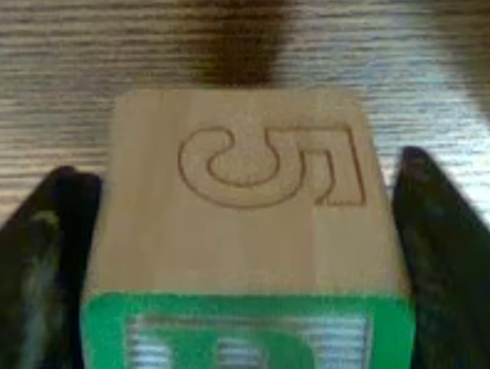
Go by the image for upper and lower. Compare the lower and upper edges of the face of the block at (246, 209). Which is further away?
upper
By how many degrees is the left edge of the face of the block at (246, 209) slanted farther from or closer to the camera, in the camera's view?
0°
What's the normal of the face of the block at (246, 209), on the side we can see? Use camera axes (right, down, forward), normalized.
x=0.00, y=-0.68, z=-0.73
